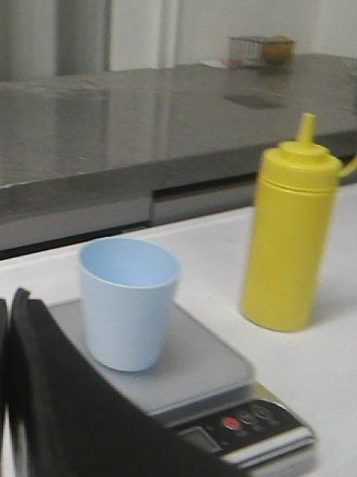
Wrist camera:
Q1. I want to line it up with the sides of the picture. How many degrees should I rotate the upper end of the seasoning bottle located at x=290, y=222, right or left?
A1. turn it 9 degrees left

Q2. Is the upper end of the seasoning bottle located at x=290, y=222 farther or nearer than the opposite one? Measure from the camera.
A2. nearer

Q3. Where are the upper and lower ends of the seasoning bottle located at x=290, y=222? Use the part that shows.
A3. x=309, y=113 and x=273, y=329

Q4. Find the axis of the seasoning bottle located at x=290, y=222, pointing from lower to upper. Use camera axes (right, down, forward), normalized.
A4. [0.09, -0.92, -0.38]

